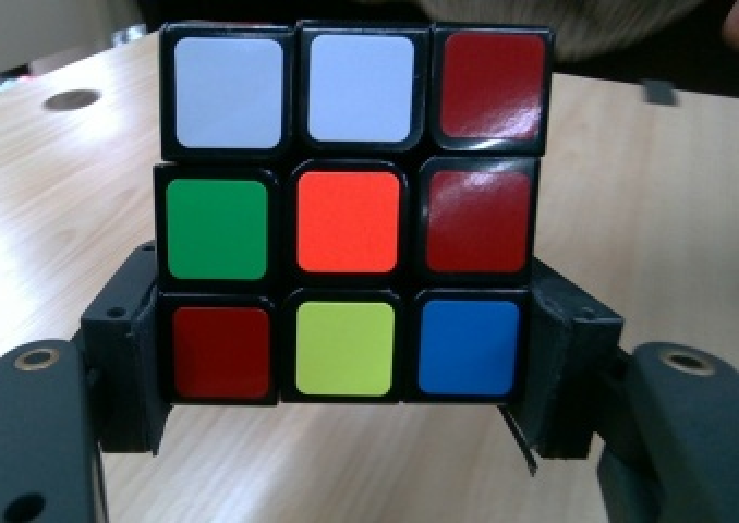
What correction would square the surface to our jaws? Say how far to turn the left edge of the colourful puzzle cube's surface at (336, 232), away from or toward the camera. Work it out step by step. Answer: Normal (right, down, forward): x=0.15, y=0.15, z=-0.98
Line between the fingertips: x=0.98, y=0.00, z=0.19
Result: Turn it toward the camera by 2°
